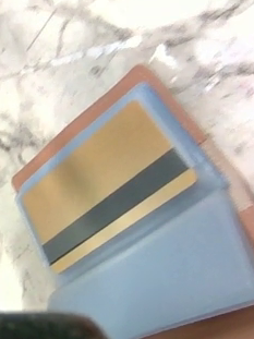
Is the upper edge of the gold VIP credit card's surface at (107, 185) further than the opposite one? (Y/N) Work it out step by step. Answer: Normal (right, down, forward): (-0.57, -0.22, -0.79)
Result: Y
